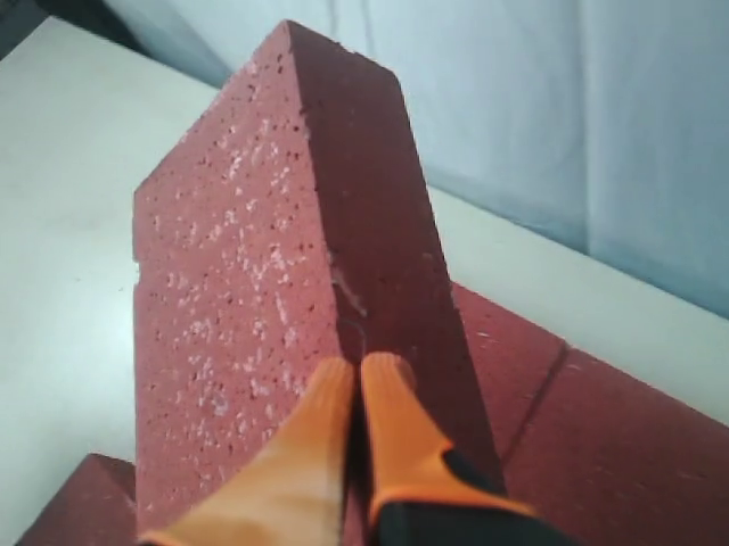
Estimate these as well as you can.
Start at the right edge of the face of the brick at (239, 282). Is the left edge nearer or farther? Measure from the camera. farther
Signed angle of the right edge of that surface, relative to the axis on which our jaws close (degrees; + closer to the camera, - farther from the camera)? 47
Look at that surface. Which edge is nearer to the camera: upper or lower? the lower edge
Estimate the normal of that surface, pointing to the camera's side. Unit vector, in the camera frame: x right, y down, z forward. x=-0.72, y=-0.09, z=-0.69
